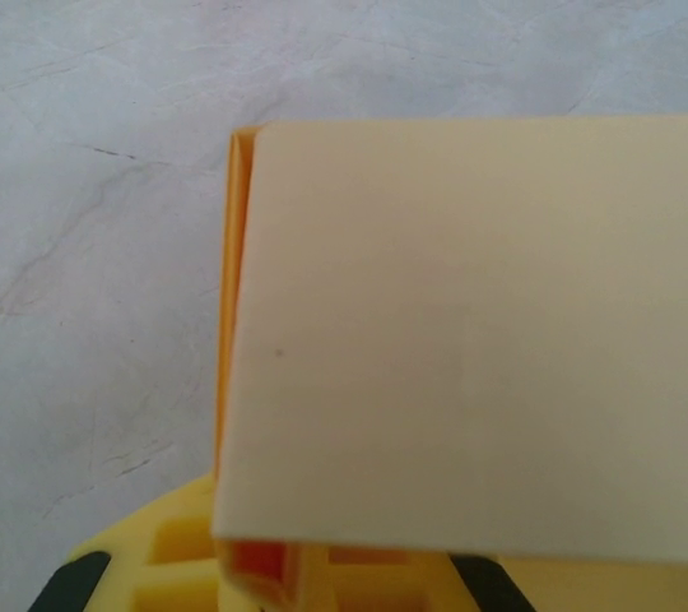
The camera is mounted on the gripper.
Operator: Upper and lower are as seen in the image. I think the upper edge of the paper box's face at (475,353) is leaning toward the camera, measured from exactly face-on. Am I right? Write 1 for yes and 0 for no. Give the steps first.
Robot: Normal (right, down, forward): x=0.03, y=-0.29, z=-0.96
Result: 0
